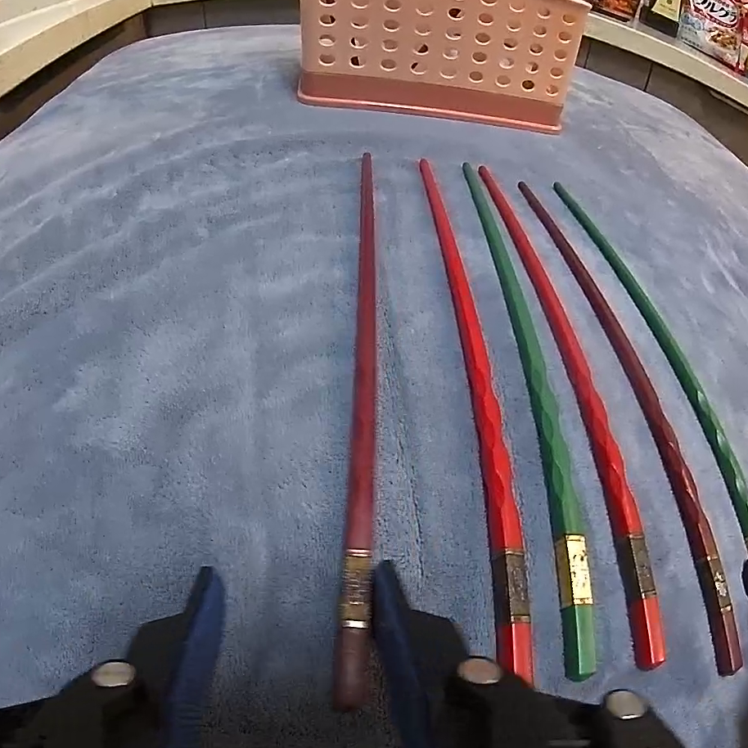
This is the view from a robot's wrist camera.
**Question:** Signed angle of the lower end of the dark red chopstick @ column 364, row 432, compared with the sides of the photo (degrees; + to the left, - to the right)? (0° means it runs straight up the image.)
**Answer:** 2

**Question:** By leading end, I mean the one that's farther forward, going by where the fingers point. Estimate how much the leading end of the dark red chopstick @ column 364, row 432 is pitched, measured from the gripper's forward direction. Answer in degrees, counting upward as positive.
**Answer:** 45

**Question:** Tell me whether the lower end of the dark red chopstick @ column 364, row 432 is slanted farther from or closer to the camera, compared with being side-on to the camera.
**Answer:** closer to the camera

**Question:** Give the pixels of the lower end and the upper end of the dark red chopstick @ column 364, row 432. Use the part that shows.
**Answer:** column 347, row 711 and column 366, row 153

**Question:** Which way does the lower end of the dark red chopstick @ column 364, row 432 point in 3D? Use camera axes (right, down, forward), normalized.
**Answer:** (-0.01, 0.79, -0.62)

